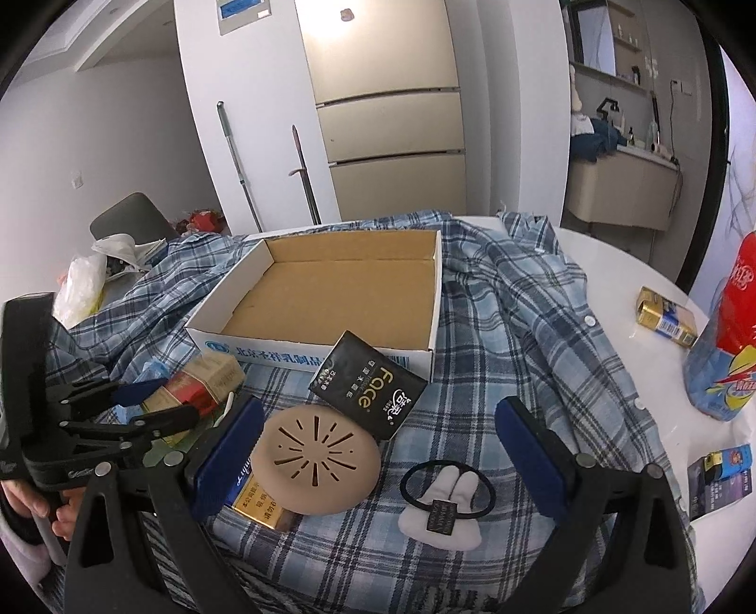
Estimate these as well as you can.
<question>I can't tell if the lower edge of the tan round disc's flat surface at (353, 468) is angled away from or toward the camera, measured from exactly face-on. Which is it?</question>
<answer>Toward the camera</answer>
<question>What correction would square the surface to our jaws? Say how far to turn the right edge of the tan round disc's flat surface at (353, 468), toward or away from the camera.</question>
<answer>Turn it 10° toward the camera</answer>
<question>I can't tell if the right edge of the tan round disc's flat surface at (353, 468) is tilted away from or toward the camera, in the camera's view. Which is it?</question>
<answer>Away from the camera</answer>
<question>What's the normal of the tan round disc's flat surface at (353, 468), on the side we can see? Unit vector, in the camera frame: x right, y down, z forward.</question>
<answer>x=0.17, y=-0.89, z=-0.42</answer>
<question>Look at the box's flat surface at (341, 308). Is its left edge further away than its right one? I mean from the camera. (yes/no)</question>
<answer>Yes</answer>
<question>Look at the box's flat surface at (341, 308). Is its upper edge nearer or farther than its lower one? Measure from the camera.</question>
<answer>Farther</answer>
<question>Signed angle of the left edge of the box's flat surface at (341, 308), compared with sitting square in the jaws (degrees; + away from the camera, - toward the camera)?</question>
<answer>8</answer>
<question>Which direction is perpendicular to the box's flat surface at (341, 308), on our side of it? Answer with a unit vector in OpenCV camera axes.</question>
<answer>x=-0.13, y=-0.74, z=-0.66</answer>
